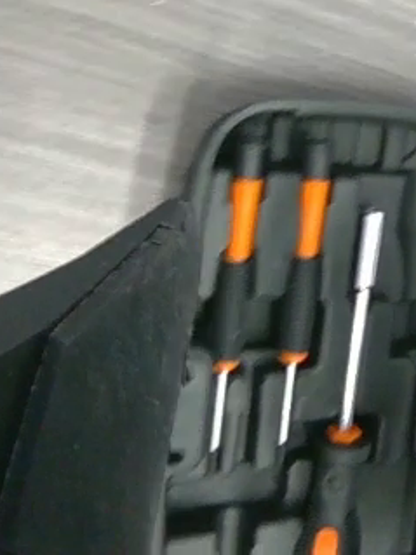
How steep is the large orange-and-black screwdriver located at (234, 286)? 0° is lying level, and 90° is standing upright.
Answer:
1°
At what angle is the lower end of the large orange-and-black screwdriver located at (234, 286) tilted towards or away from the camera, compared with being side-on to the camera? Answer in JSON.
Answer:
{"direction": "away", "degrees": 18}
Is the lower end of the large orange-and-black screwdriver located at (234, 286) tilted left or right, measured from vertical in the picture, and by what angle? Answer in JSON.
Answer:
{"direction": "left", "degrees": 8}
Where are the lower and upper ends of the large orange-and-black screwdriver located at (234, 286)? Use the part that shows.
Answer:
(212, 453) and (254, 133)
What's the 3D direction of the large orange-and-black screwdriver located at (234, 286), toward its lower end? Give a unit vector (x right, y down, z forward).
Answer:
x=-0.11, y=0.95, z=0.28
